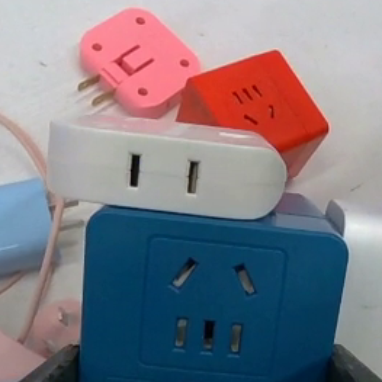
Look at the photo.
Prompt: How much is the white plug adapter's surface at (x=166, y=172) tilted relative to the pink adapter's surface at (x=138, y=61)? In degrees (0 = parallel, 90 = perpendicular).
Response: 43°.

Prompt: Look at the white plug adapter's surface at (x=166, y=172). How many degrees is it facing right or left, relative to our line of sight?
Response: 0°.

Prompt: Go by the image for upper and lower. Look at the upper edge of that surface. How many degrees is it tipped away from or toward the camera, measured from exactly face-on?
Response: 14° toward.

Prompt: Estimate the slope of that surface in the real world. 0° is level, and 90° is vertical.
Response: 44°.

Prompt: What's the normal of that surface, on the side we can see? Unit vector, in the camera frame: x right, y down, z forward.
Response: x=0.04, y=0.27, z=-0.96

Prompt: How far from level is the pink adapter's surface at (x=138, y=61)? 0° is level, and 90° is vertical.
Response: 1°.

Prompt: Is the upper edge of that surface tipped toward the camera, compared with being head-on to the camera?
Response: No.

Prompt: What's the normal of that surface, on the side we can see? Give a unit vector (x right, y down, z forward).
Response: x=0.18, y=-0.44, z=-0.88

